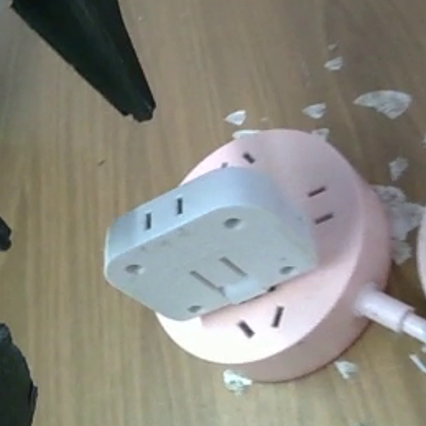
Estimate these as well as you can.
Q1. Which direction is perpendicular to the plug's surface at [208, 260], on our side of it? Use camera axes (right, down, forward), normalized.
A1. x=0.10, y=0.79, z=-0.61

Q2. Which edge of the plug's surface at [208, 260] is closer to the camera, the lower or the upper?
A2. upper

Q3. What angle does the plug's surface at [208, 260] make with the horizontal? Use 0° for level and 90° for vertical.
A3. 86°

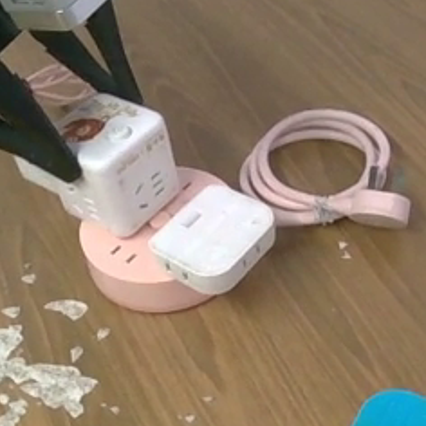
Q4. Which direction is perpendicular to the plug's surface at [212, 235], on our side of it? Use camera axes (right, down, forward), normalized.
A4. x=-0.12, y=-0.71, z=-0.70

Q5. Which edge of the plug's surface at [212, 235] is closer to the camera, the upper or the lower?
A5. lower

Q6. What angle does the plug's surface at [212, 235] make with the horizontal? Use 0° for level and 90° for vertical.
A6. 1°

